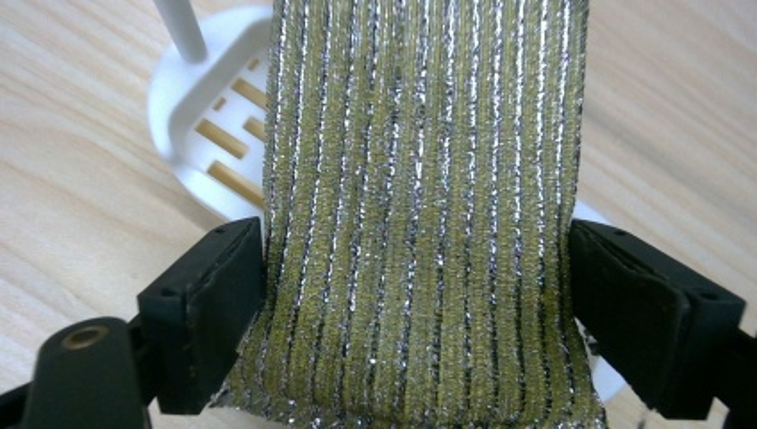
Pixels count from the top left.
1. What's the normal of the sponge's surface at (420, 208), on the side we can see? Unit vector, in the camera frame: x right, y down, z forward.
x=-0.01, y=-0.10, z=-1.00
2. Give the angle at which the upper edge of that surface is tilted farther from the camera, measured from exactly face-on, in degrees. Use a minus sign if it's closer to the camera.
7
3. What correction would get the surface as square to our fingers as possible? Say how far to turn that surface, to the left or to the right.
Turn it 1 degree right.
